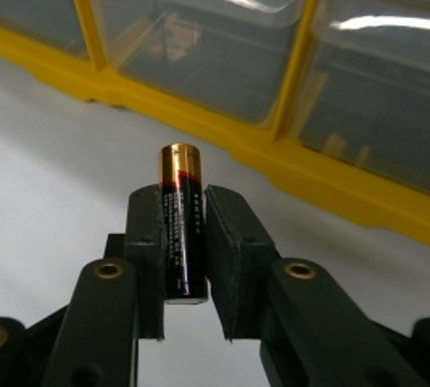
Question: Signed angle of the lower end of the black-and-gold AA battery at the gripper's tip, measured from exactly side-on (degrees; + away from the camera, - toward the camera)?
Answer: -18

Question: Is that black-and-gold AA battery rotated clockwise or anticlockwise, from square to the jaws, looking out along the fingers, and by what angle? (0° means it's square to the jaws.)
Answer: 2° anticlockwise

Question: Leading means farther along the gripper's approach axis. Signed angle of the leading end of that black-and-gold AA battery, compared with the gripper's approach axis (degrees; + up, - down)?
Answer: 50

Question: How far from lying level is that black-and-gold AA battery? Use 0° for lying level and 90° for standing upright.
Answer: 11°

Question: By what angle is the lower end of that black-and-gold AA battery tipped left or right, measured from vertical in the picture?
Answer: 4° right

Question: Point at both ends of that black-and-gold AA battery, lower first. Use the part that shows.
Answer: x=188, y=302 and x=179, y=143

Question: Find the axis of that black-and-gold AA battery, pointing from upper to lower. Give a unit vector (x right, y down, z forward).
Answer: (0.09, 0.93, -0.36)

